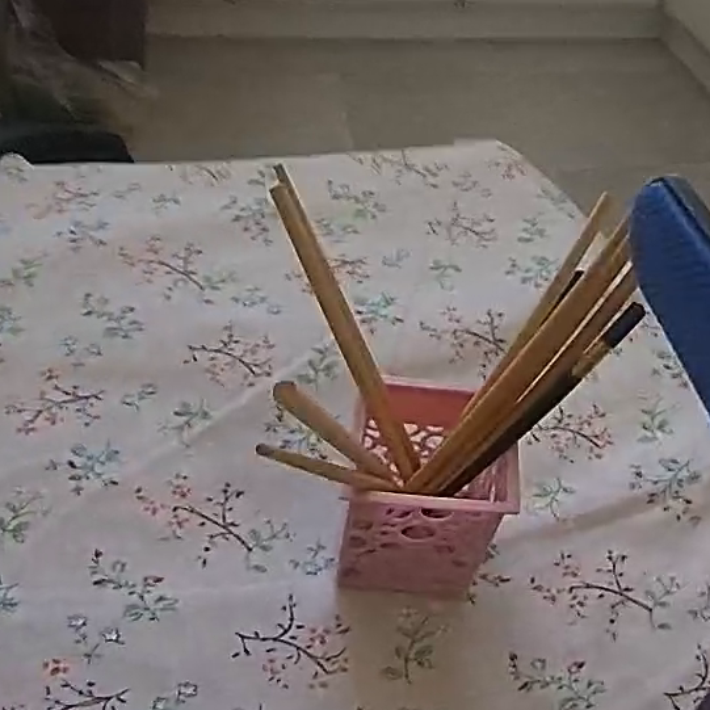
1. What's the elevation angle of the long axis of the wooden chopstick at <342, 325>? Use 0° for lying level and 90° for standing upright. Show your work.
Ends: upper <273, 169>; lower <415, 478>
Axis, lower to upper (right, down, forward): x=-0.39, y=-0.86, z=-0.33
Up: x=0.08, y=-0.64, z=-0.76
Result: 50 deg.
